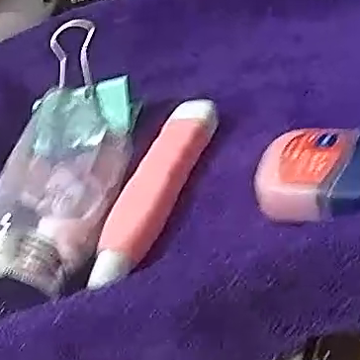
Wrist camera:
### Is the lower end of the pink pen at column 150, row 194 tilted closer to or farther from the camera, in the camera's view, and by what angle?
42 degrees closer to the camera

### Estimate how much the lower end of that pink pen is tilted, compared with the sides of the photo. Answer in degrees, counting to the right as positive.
-30

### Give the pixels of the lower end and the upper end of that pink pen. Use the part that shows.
column 99, row 292 and column 208, row 100

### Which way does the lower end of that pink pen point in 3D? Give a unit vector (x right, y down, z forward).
[-0.35, 0.65, -0.68]

